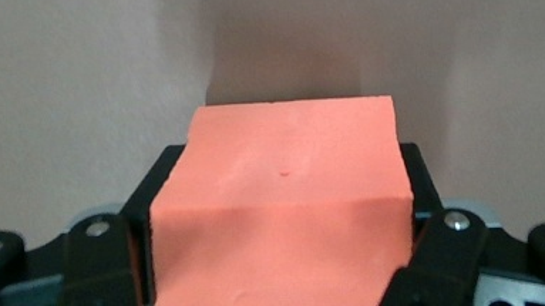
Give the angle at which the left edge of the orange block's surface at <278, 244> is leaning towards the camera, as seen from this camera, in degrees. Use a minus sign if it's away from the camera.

-3

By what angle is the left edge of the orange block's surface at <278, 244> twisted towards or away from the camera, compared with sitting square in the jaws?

1 deg towards

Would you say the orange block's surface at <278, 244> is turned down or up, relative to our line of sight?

Down

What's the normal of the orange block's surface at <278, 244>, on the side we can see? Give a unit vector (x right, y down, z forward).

x=-0.07, y=0.25, z=-0.97

